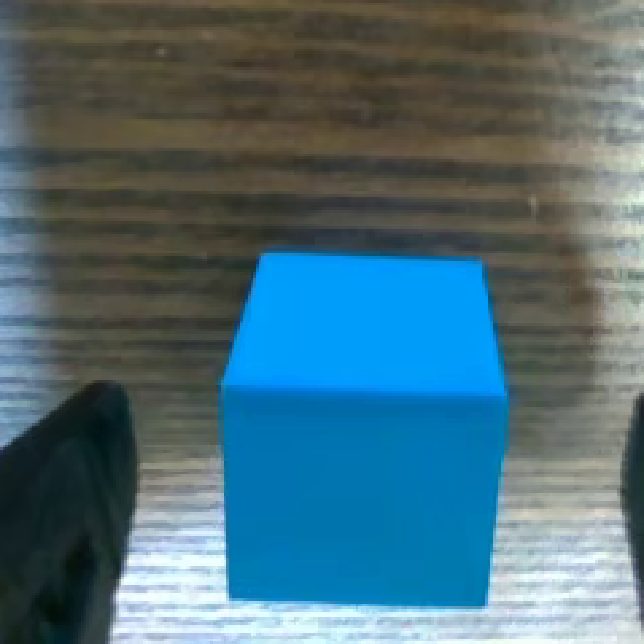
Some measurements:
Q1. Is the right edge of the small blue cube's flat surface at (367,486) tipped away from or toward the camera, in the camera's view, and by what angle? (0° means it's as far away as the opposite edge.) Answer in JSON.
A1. {"direction": "toward", "degrees": 2}

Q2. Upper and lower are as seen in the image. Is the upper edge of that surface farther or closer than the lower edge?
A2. closer

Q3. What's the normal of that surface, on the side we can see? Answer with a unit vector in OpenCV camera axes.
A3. [-0.07, 0.47, -0.88]

